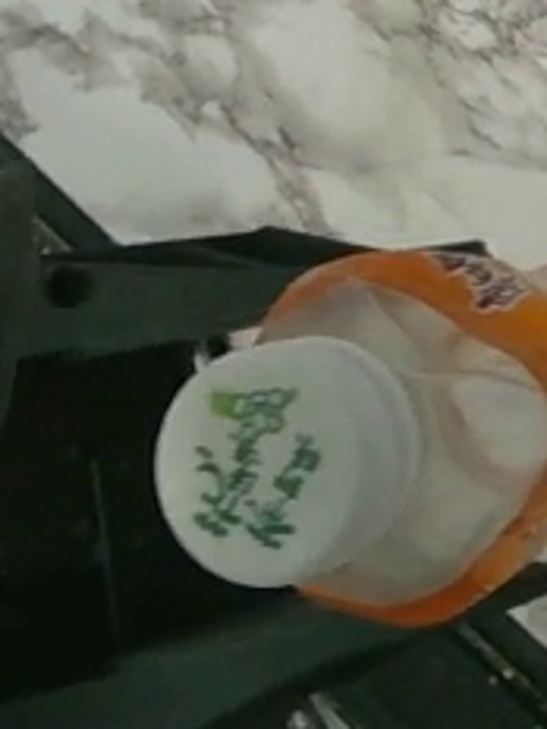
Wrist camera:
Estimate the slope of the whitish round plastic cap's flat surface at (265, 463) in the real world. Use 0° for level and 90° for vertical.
20°
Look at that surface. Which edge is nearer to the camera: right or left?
Right
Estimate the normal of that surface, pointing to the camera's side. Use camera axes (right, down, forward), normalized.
[-0.34, 0.04, -0.94]
